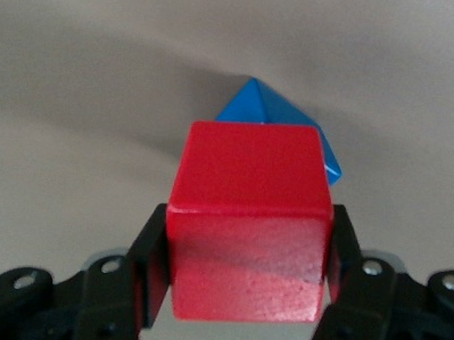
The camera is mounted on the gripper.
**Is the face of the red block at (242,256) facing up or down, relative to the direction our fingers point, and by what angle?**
down by 14 deg

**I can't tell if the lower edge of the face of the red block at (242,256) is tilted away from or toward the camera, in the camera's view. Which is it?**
away from the camera

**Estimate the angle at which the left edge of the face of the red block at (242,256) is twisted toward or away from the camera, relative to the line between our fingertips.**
toward the camera by 1 deg

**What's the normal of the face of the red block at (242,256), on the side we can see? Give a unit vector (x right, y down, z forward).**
[-0.07, 0.56, -0.83]

